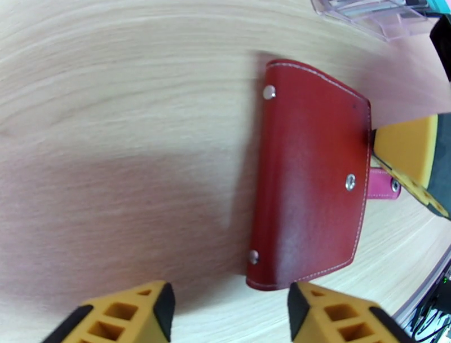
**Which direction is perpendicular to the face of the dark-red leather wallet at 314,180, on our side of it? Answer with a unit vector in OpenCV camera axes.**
(0.33, 0.05, -0.94)

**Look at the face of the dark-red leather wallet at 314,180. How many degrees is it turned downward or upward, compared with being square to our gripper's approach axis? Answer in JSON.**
{"direction": "up", "degrees": 23}

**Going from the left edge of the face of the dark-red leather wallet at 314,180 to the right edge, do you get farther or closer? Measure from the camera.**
Farther.

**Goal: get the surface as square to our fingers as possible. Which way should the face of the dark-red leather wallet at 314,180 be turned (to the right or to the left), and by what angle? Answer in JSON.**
{"turn": "left", "degrees": 21}

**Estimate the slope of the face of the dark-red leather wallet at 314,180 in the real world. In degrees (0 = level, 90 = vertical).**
1°.

